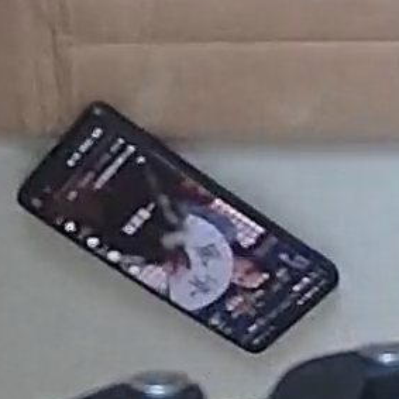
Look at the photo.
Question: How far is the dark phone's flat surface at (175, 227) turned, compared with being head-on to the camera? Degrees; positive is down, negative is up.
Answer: 36

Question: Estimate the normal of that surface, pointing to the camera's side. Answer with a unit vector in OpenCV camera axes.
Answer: (-0.03, 0.56, -0.83)

